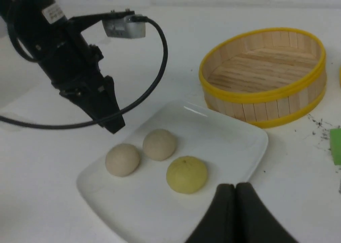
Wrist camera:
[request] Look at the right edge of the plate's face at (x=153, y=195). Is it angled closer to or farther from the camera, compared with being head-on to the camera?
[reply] Closer.
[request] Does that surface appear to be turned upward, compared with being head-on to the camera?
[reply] Yes.
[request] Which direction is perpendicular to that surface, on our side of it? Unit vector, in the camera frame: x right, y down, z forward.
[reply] (-0.34, -0.74, -0.58)
